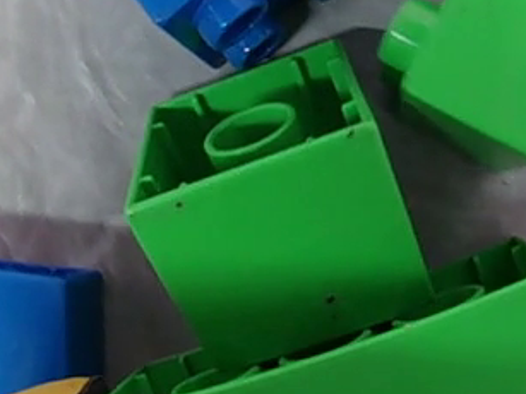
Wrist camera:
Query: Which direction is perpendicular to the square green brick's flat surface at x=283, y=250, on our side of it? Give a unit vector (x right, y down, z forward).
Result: x=-0.05, y=0.33, z=-0.94
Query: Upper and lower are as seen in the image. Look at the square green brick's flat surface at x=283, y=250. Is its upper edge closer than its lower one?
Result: yes
